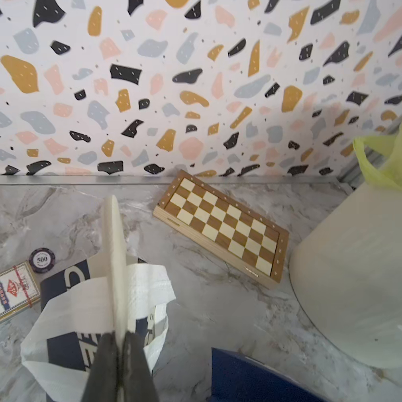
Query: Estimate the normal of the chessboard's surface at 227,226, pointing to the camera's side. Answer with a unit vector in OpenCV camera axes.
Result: (0.41, -0.60, -0.69)
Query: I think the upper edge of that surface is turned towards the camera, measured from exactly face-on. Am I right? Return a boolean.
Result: false
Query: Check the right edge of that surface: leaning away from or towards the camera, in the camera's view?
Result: away from the camera
